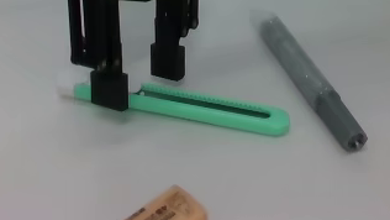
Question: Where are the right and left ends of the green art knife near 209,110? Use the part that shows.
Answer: 289,126 and 129,94

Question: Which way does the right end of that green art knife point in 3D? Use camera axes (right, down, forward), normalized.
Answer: [0.94, 0.19, -0.27]

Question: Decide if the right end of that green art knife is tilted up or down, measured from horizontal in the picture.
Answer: Down

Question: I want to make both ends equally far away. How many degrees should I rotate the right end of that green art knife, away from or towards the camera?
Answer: Turn it 15° away from the camera

